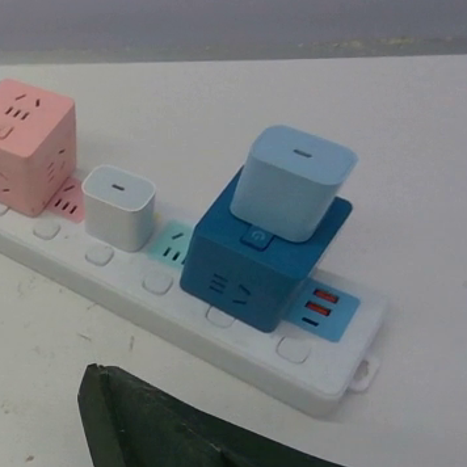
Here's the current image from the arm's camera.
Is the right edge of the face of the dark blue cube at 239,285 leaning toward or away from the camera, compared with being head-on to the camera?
toward
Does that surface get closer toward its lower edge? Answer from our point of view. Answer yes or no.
no
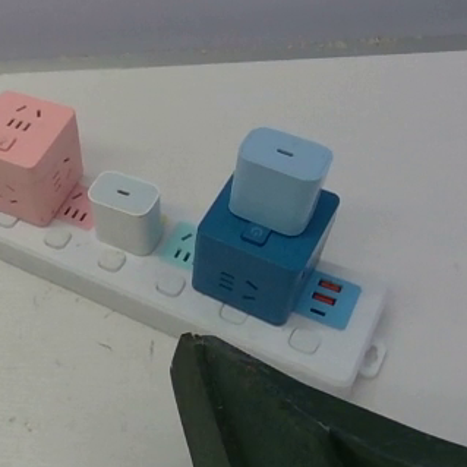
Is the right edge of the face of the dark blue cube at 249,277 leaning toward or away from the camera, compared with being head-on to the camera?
toward
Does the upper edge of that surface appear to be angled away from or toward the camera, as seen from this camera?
toward
